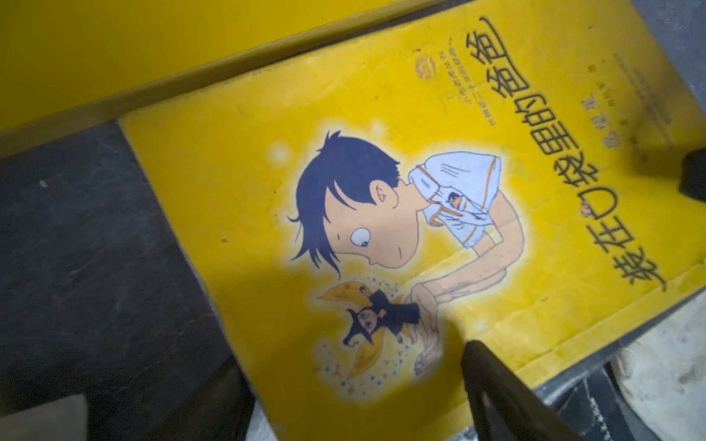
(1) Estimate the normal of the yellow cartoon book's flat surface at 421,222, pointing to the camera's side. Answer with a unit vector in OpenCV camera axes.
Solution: [0.12, -0.18, -0.98]
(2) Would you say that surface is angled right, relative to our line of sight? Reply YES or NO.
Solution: YES
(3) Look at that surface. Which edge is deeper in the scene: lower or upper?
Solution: upper
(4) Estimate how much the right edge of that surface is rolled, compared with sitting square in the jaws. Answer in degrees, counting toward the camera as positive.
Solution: -7
